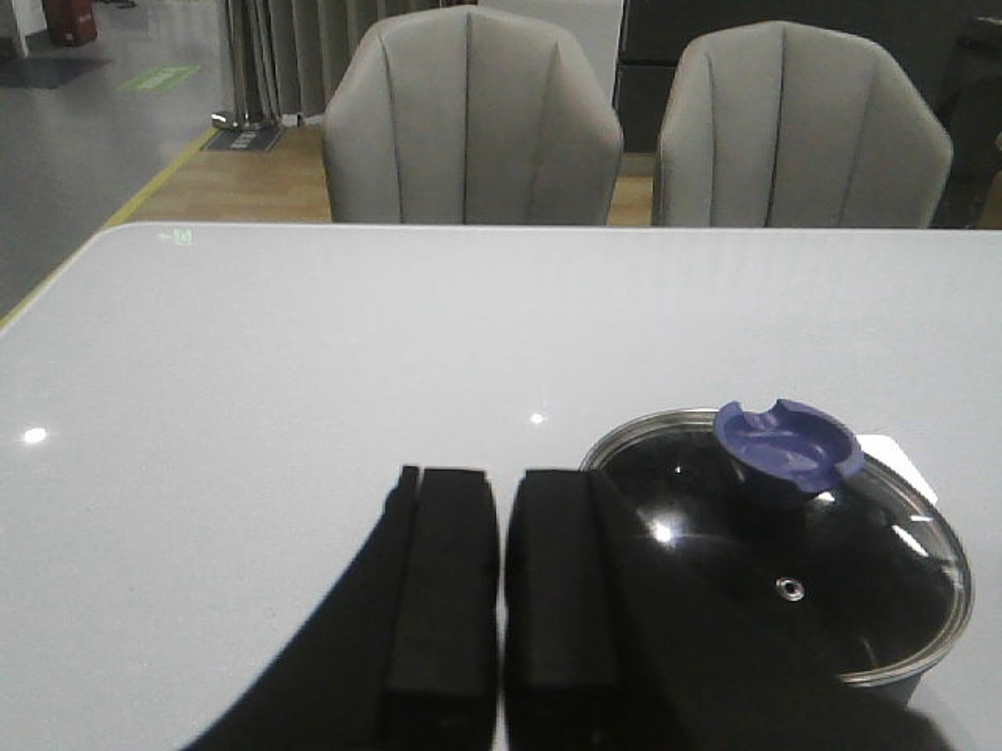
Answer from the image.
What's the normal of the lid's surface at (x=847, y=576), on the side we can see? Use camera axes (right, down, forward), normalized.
x=0.17, y=-0.78, z=-0.61

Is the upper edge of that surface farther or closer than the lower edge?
farther

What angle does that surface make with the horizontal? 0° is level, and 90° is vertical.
9°

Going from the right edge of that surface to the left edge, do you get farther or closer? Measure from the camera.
closer

